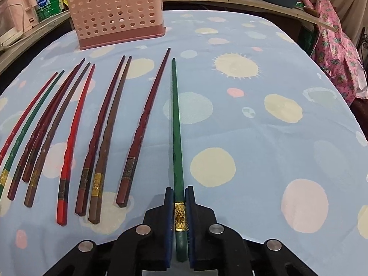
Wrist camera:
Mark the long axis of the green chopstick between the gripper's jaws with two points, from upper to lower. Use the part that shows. (x=173, y=58) and (x=182, y=262)
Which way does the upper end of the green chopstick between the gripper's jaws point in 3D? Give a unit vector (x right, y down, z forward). [-0.06, -0.76, 0.65]
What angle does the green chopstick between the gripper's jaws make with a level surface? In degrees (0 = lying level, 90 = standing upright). 3°
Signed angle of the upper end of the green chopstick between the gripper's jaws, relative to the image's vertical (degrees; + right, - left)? -2
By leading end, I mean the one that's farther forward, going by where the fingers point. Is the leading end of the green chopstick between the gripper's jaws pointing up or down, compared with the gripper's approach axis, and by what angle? up by 37°
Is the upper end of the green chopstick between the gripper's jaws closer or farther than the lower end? farther
